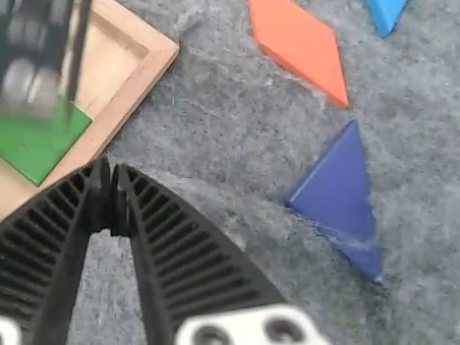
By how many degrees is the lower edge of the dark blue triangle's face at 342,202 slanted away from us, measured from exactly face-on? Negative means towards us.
-7
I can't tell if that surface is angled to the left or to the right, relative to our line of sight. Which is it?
Right
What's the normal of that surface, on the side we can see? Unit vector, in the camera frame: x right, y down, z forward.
(0.25, -0.15, -0.96)
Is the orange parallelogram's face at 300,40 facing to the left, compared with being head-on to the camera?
No
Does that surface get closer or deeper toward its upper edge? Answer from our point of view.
Deeper
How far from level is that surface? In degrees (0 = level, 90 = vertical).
3 degrees
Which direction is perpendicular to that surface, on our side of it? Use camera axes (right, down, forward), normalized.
(0.16, -0.09, -0.98)
